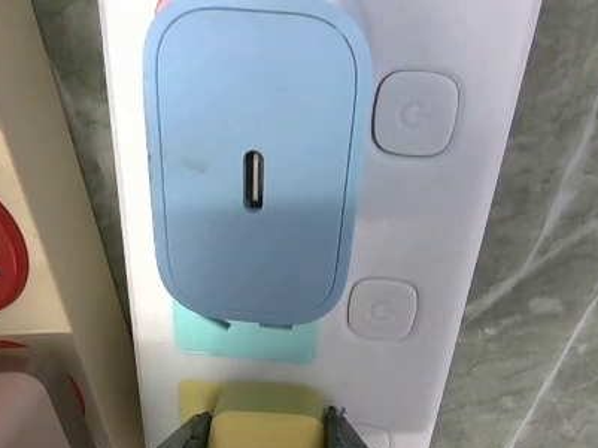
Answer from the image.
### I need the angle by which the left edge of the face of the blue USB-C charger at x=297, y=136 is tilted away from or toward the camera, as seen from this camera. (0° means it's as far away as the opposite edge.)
5° away

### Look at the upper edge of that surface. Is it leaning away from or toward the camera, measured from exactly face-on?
Toward

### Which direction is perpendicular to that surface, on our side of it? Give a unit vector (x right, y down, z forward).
x=-0.08, y=0.34, z=-0.94

